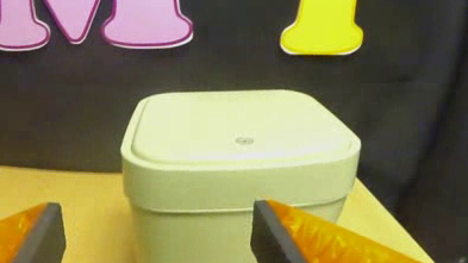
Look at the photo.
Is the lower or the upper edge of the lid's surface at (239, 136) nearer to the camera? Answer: Lower.
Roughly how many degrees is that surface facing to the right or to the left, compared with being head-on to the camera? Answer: Right by 5°.
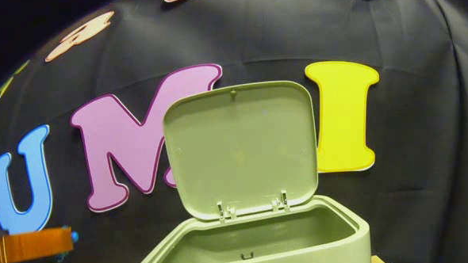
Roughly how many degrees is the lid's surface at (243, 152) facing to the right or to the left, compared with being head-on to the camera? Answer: Left by 2°.
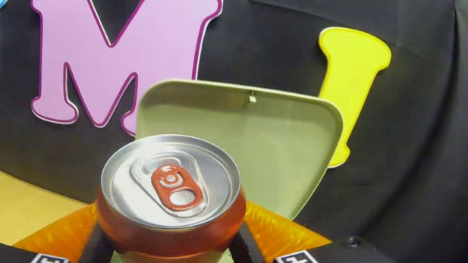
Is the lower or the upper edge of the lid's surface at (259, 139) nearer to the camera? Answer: Upper.
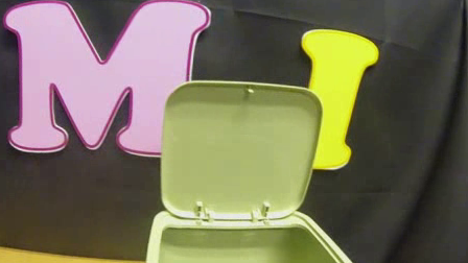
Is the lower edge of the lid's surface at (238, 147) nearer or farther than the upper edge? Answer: Farther.
